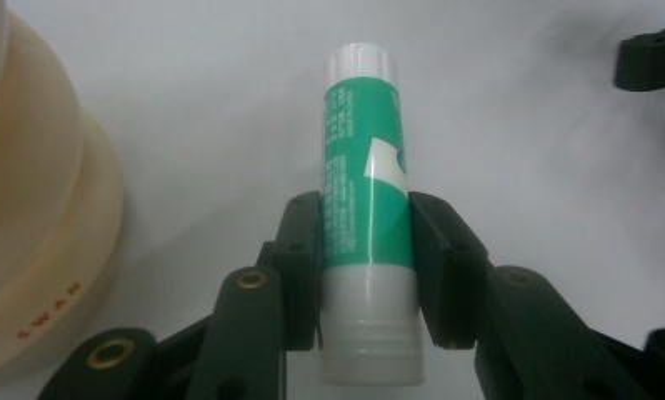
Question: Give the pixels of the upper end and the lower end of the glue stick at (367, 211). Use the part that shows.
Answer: (362, 43) and (372, 384)

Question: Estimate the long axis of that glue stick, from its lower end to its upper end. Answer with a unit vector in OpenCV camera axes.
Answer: [0.02, -0.90, 0.43]

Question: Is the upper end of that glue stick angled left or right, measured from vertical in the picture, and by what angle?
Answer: Left by 2 deg.

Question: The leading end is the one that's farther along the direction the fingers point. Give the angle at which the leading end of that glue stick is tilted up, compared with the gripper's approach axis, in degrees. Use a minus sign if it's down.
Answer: 47

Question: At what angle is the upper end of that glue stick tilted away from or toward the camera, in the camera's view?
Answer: Away by 29 deg.

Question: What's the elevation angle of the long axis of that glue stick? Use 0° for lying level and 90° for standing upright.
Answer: 0 deg.

